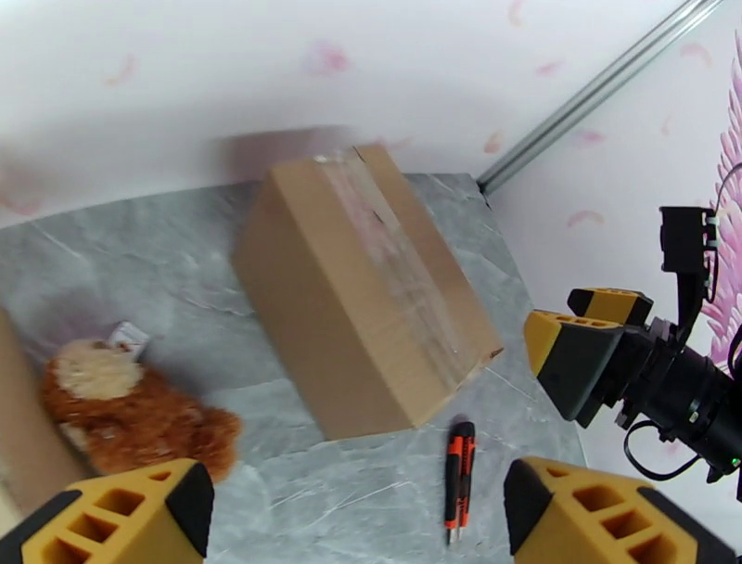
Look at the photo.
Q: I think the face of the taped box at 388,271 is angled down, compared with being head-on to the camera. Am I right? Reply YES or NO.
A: NO
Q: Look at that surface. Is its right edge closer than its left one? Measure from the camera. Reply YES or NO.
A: NO
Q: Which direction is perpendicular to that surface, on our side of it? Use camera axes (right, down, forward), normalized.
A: x=0.46, y=-0.39, z=-0.80
